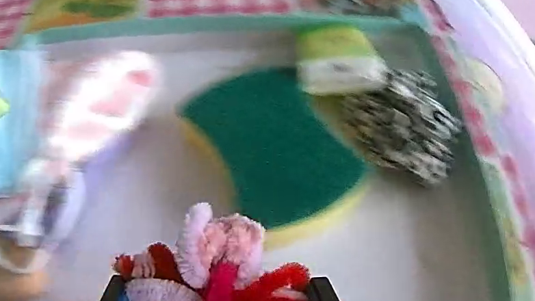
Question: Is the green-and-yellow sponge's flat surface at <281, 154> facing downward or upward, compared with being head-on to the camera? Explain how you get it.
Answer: Normal (right, down, forward): (0.03, -0.56, -0.83)
Result: up

